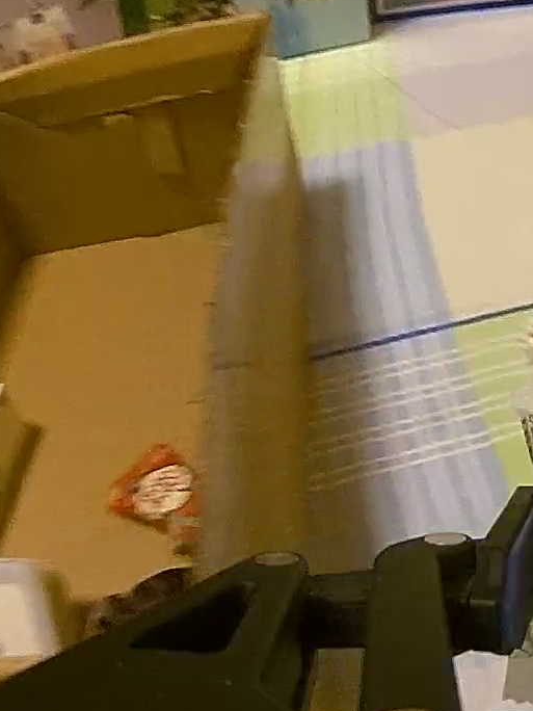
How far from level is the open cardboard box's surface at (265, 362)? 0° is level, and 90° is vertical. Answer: 89 deg
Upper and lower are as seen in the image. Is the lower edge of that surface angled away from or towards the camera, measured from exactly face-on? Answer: Towards the camera
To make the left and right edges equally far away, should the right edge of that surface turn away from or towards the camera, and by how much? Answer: Turn it 78 deg towards the camera
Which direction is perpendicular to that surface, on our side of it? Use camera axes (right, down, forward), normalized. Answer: x=0.97, y=-0.14, z=-0.20
